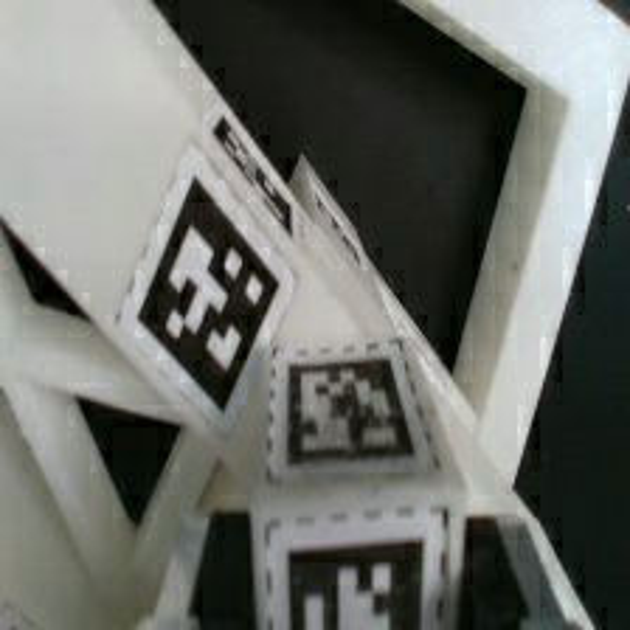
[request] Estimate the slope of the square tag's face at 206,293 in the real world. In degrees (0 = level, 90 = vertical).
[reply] 0°
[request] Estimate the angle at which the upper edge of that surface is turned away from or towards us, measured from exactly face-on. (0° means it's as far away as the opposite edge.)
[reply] towards us by 18°
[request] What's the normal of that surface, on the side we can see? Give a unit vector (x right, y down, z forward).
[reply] [0.08, 0.33, -0.94]
